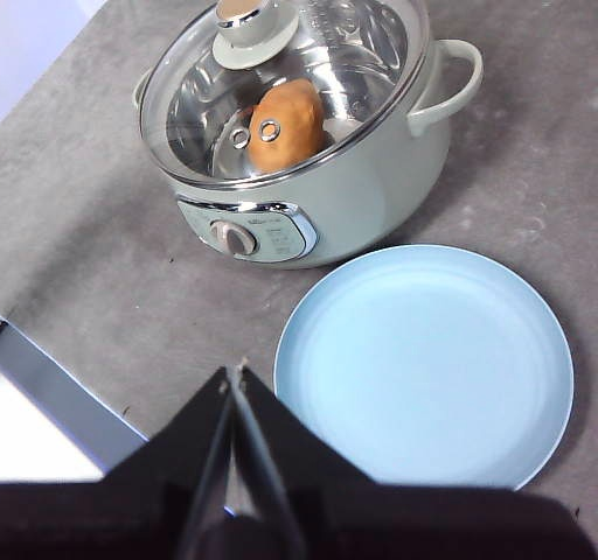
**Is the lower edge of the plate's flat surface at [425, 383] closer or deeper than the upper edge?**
Closer

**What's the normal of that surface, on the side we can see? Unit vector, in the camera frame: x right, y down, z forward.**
x=-0.31, y=-0.46, z=-0.84

